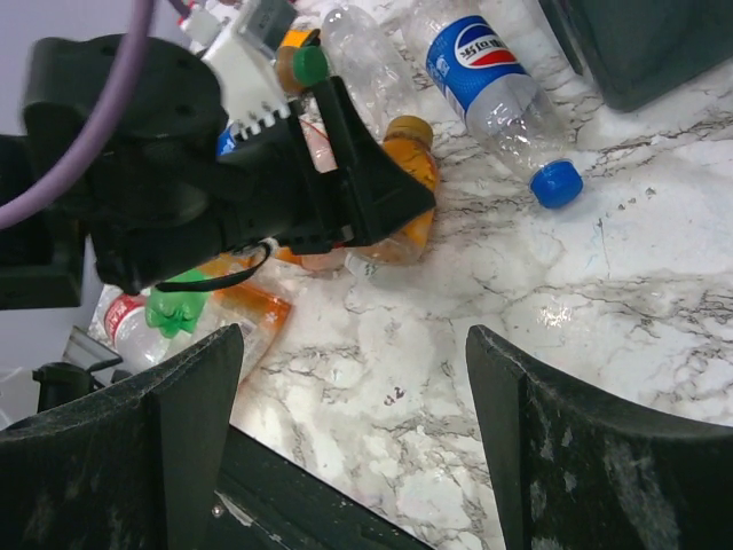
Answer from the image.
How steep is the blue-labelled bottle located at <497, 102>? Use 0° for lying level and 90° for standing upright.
9 degrees
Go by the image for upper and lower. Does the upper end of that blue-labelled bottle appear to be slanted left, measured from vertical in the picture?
Yes
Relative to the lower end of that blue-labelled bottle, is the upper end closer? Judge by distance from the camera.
No
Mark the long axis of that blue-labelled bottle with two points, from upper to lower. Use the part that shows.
<415, 1> and <574, 199>
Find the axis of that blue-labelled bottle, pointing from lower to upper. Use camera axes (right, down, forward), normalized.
x=-0.42, y=-0.82, z=0.39
